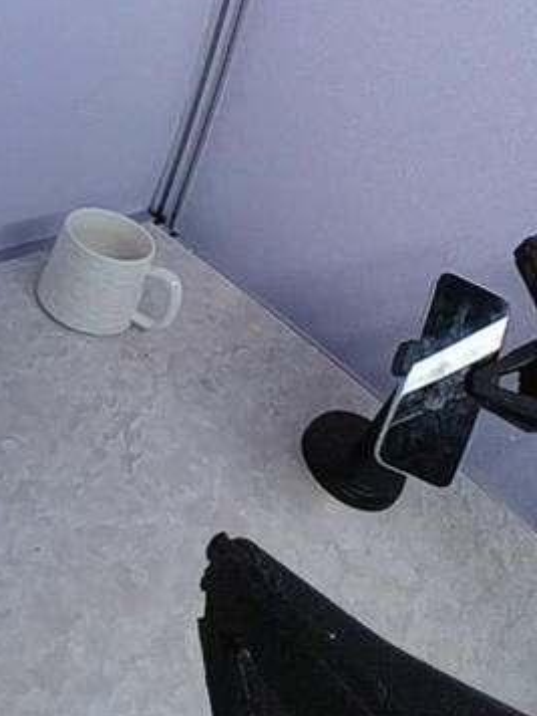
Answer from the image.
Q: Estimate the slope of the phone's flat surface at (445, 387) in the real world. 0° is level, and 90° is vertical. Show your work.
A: Normal (right, down, forward): [0.02, -0.11, -0.99]
Up: [0.42, -0.74, -0.53]
Result: 52 deg
